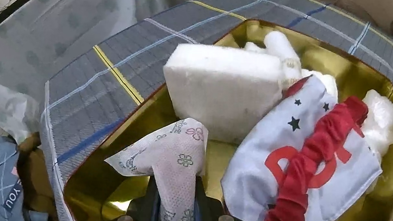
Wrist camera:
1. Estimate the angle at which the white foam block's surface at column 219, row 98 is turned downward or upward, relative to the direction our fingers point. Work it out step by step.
Normal (right, down, forward): [-0.26, 0.67, -0.69]
Fingers: [-0.10, -0.15, 0.98]
Result: 37° downward
